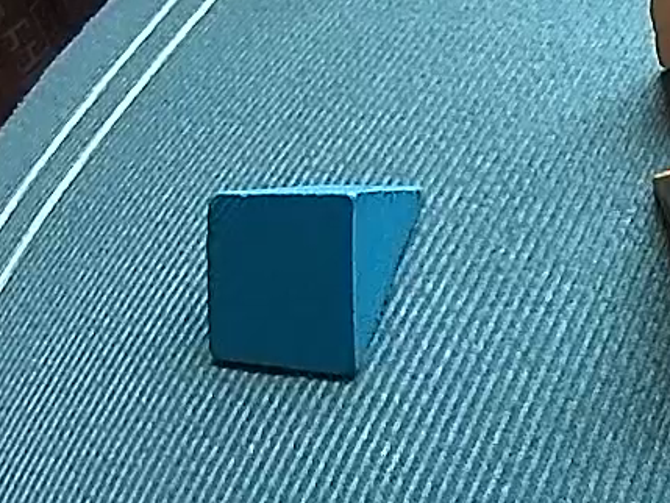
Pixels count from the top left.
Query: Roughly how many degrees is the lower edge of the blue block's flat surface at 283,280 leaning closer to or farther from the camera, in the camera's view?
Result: 9 deg farther from the camera.
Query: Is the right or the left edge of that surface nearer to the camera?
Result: The right edge.
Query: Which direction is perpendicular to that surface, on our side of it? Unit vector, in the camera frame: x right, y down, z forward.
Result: (-0.50, 0.10, -0.86)
